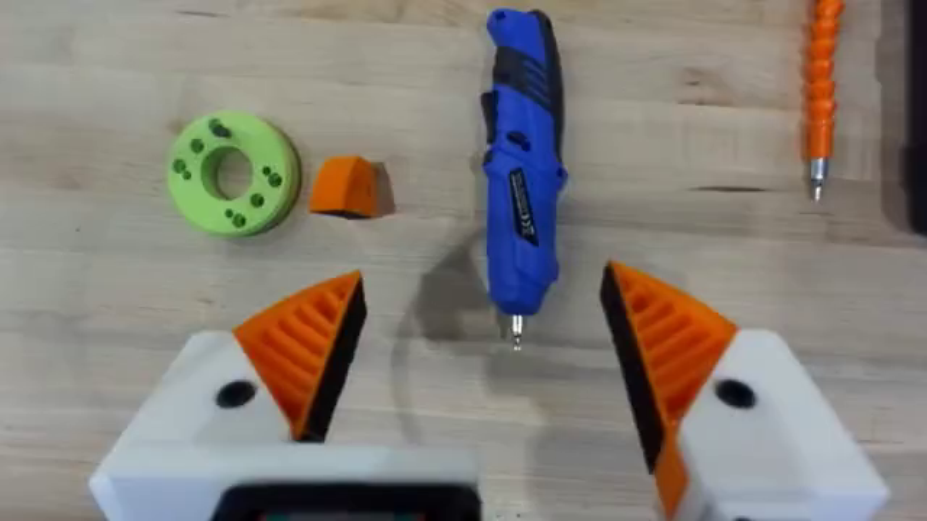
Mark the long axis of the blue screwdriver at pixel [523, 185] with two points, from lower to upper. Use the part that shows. [520, 349] and [526, 8]
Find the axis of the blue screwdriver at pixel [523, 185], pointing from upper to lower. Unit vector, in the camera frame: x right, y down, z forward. (-0.02, 1.00, -0.03)
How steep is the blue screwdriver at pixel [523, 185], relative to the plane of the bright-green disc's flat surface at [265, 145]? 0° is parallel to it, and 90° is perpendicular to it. 3°
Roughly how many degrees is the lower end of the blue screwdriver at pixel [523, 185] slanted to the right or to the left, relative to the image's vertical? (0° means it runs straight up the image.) 1° left
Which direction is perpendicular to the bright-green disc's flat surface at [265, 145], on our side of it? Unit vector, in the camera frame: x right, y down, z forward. (-0.05, 0.02, -1.00)
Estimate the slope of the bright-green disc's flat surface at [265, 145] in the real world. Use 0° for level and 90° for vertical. 0°
